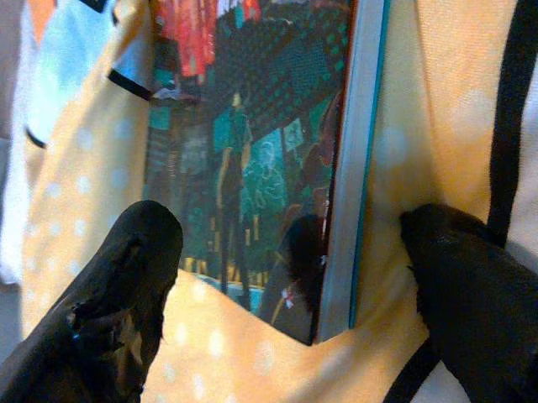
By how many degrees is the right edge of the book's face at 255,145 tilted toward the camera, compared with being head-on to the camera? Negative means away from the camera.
52
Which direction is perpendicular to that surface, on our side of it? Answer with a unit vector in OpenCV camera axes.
(-0.76, -0.03, -0.65)
